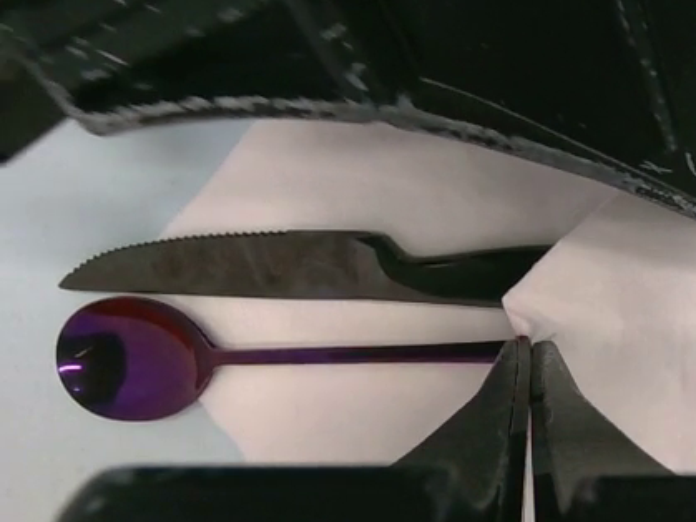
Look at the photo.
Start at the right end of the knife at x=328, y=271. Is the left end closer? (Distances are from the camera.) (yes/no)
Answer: no
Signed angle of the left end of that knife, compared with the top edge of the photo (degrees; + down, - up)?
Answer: -2
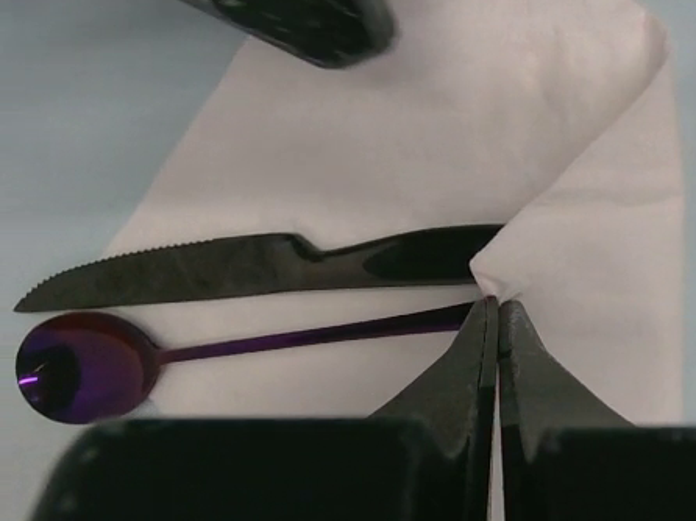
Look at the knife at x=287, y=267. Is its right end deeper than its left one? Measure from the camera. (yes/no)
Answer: no
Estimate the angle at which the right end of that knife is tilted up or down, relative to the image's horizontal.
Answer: 3 degrees up
